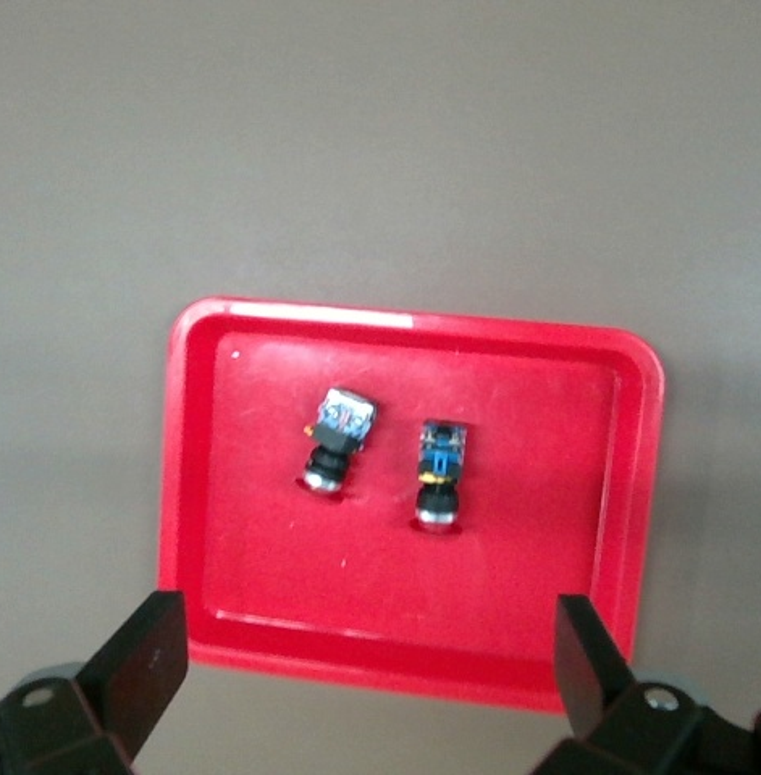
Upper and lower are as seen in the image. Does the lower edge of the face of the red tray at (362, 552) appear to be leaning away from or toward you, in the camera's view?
away
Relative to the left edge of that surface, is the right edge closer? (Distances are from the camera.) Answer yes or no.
yes
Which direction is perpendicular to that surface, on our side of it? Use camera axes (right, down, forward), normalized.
(-0.14, 0.08, -0.99)
